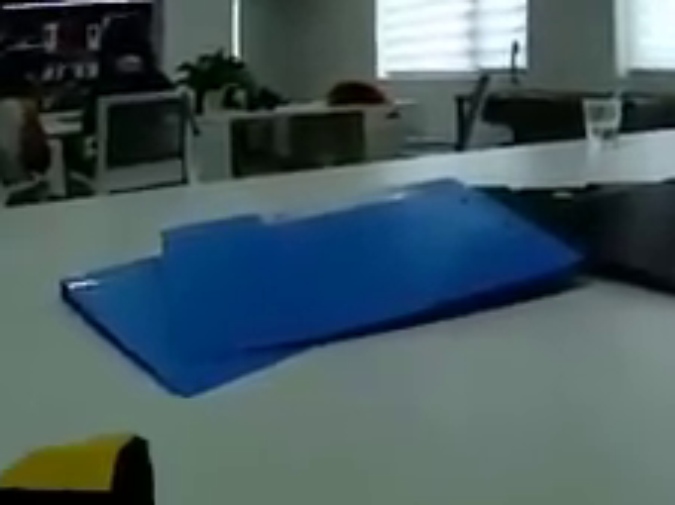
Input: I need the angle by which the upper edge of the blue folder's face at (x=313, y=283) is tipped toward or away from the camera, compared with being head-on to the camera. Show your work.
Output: Normal (right, down, forward): x=-0.09, y=-0.90, z=-0.43
Result: away from the camera by 62°
